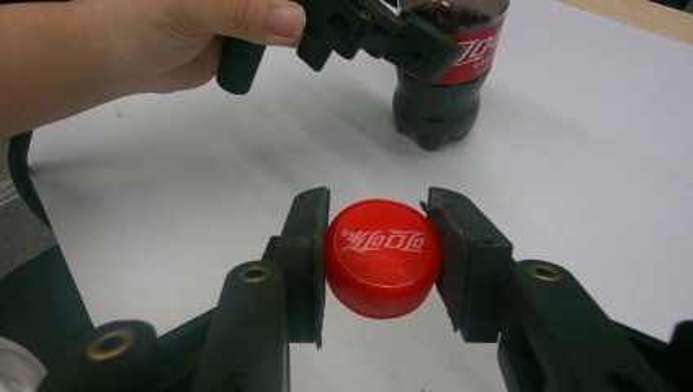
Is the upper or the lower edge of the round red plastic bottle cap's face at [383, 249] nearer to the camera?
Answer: The lower edge
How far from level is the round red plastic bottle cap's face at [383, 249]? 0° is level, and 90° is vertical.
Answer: 9°
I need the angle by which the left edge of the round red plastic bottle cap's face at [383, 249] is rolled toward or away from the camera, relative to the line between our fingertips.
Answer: Toward the camera by 2°
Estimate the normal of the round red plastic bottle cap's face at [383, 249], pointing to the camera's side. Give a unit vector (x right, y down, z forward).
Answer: x=0.04, y=-0.63, z=-0.78
